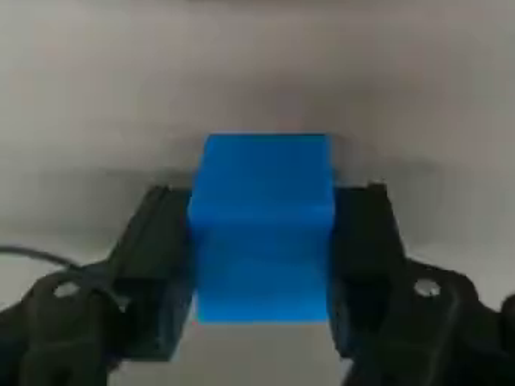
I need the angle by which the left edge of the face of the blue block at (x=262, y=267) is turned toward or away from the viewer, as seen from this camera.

Away from the viewer by 5°

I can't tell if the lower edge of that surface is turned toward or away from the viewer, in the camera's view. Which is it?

Away from the viewer

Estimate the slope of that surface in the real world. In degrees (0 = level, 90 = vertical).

5°

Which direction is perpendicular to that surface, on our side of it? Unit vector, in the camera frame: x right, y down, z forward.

[-0.08, 0.60, -0.79]

